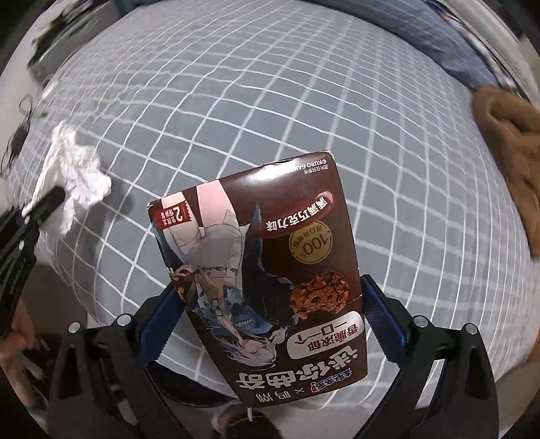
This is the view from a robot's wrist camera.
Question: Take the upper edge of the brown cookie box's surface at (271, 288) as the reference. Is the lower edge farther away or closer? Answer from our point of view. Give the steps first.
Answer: Normal (right, down, forward): [0.02, 0.08, -1.00]
Result: Farther away.

